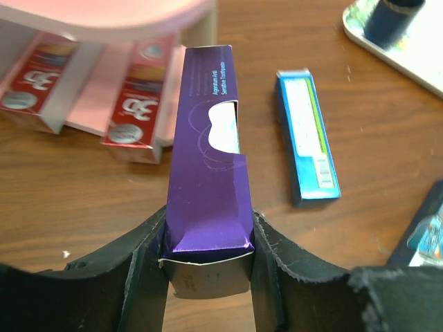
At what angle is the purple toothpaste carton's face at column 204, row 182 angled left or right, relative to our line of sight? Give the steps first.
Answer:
Normal (right, down, forward): x=-0.01, y=-0.65, z=-0.76
Result: 4° left
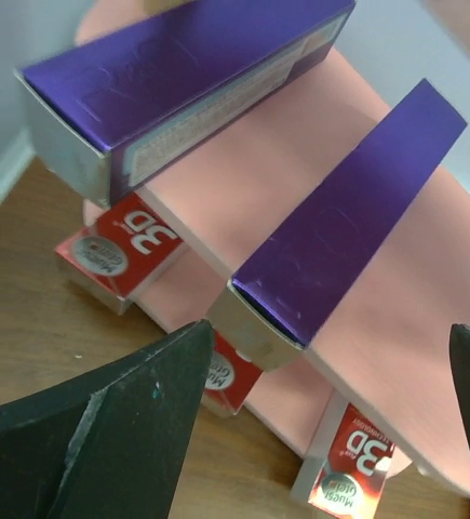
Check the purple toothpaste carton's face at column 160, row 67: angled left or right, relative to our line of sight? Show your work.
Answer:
Normal (right, down, forward): x=0.26, y=-0.35, z=-0.90
Result: right
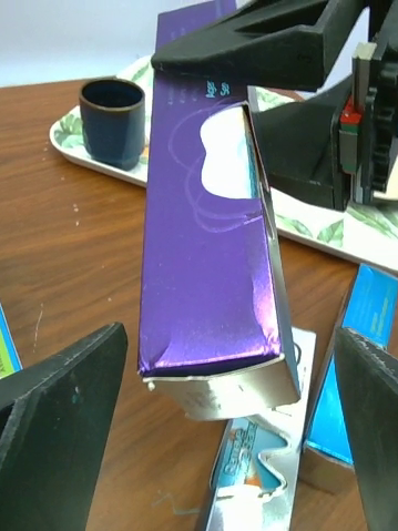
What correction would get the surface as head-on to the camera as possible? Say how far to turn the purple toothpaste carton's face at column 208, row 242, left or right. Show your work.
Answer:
Normal (right, down, forward): x=-0.27, y=-0.52, z=-0.81
Result: turn it 18° right
